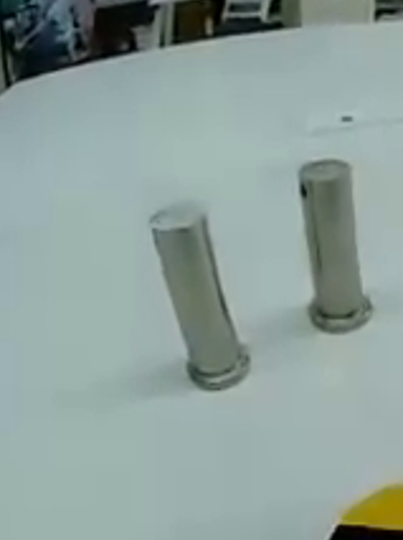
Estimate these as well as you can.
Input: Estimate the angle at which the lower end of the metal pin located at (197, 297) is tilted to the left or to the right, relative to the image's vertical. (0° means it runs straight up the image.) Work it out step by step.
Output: Ends: lower (224, 387); upper (176, 205)
Result: 15° right
